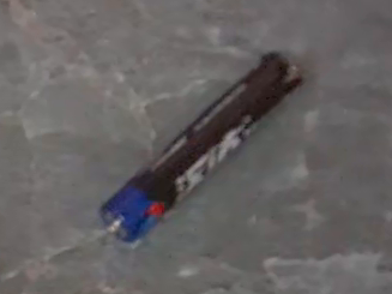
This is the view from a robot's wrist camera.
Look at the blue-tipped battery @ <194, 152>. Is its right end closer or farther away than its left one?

farther away

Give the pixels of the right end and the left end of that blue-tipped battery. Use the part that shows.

<289, 61> and <111, 232>

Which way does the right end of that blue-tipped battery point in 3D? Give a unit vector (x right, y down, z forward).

(0.67, -0.65, 0.37)

